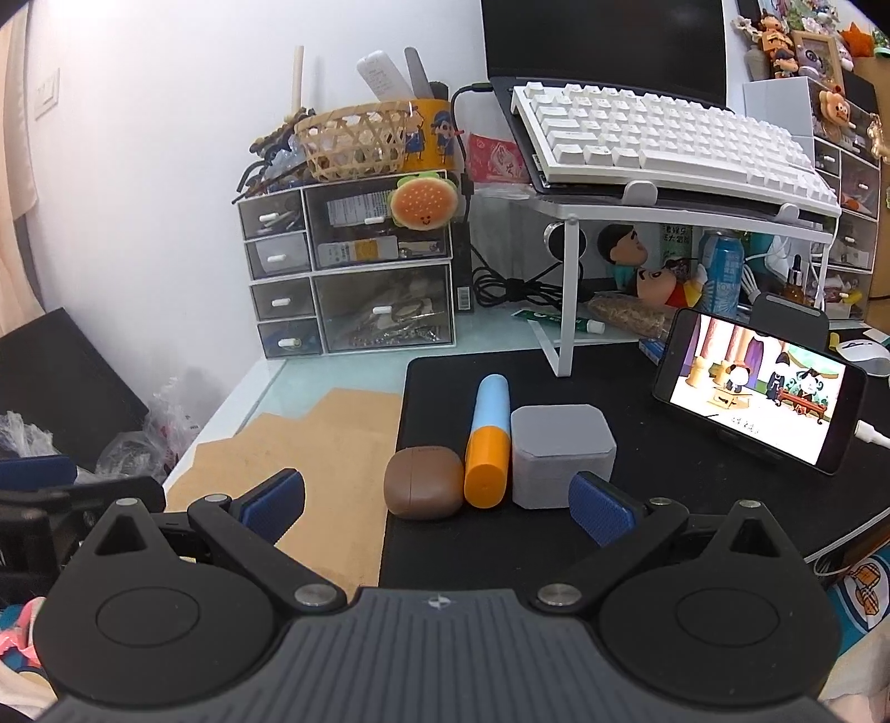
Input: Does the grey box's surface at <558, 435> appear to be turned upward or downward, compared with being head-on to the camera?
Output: Upward
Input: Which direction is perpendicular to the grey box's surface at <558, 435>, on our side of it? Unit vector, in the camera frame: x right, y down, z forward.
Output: x=-0.05, y=-0.90, z=-0.44
